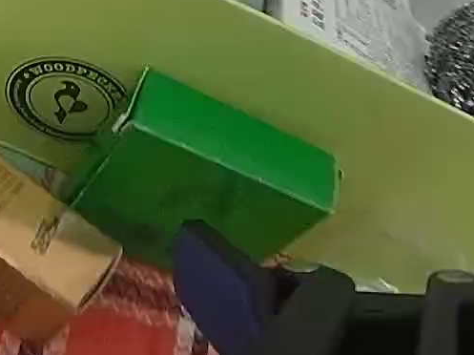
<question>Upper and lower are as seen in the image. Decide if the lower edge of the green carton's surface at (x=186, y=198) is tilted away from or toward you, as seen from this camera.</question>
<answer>away</answer>
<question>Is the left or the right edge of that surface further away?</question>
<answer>left</answer>
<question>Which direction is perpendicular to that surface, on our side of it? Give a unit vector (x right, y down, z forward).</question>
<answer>[-0.07, 0.78, -0.62]</answer>
